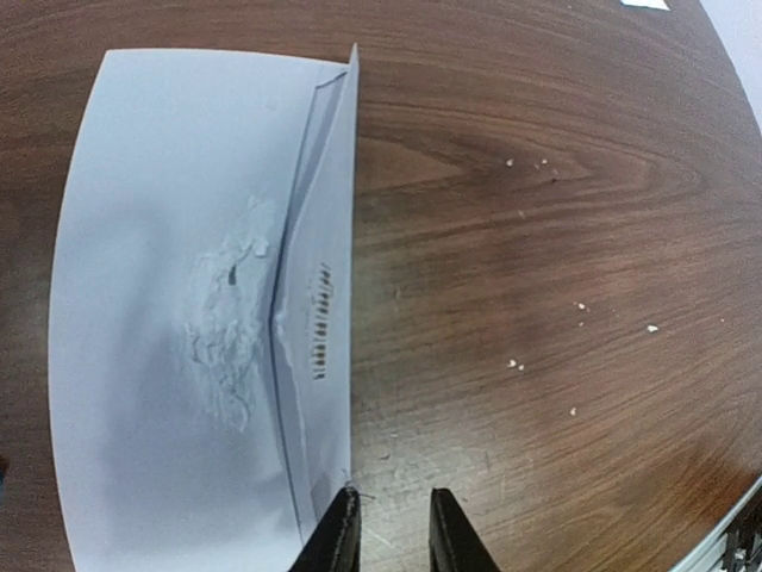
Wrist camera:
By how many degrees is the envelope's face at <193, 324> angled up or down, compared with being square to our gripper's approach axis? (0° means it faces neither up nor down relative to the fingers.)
up by 31 deg

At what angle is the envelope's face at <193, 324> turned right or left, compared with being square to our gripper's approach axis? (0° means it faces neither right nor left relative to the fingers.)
right by 22 deg

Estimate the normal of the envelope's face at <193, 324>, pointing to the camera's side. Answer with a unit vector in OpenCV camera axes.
x=0.29, y=-0.14, z=-0.95

